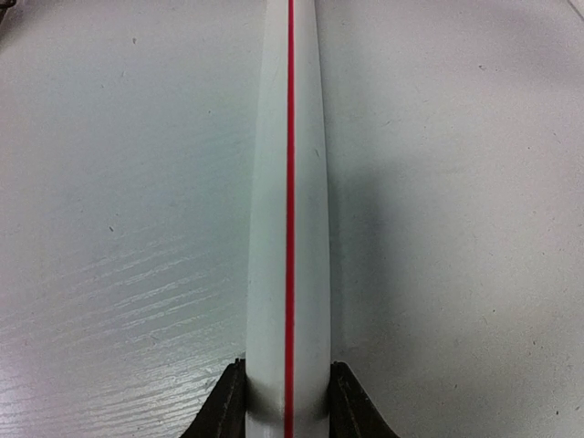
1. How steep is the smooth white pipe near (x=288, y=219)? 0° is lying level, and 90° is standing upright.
1°.
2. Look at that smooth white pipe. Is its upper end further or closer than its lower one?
Further.
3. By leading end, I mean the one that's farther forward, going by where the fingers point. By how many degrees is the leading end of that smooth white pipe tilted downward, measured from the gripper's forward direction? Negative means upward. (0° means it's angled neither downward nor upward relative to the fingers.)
-44
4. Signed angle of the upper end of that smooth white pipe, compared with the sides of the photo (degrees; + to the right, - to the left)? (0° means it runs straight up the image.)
0
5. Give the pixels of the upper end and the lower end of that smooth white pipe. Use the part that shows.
(x=287, y=0) and (x=287, y=437)
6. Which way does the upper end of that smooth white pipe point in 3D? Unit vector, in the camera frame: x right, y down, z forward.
[0.00, -0.94, 0.33]
